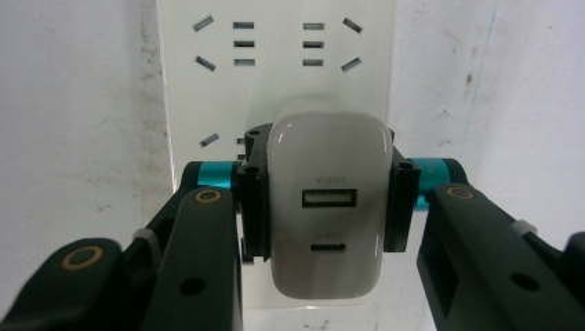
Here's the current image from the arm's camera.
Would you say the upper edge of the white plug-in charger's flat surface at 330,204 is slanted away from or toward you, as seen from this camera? toward
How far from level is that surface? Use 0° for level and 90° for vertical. 3°
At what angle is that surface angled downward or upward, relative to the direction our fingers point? 2° up
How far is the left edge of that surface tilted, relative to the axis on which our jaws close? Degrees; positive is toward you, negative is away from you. 0
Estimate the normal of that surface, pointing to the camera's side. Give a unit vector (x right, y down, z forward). [0.01, 0.27, -0.96]
